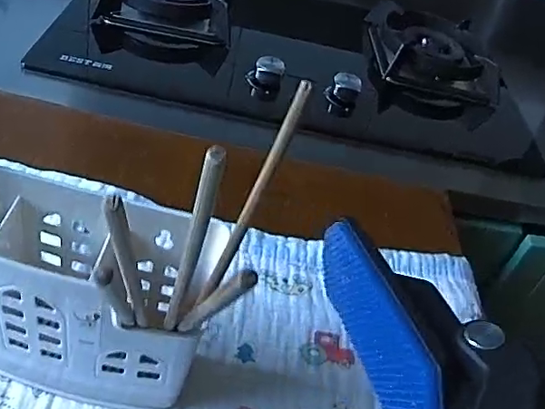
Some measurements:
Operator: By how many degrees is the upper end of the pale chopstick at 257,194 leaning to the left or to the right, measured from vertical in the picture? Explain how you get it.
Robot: Ends: upper 308,80; lower 201,305
Result: right by 25 degrees
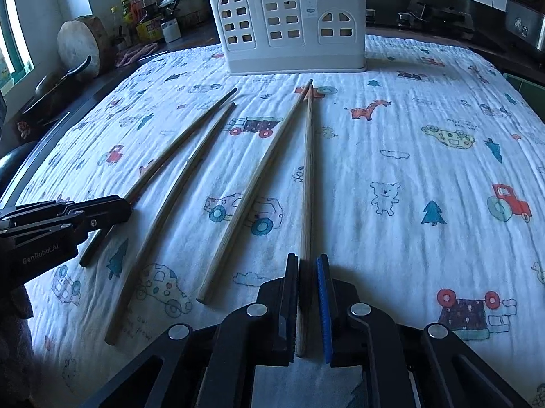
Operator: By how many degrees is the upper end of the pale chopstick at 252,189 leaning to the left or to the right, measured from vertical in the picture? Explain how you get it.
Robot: Ends: upper 310,79; lower 201,302
Result: right by 26 degrees
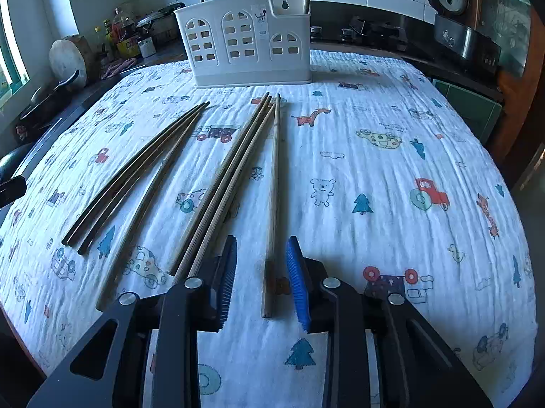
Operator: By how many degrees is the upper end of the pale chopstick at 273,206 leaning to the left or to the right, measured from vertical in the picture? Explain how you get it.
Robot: Ends: upper 277,94; lower 266,318
Result: right by 3 degrees
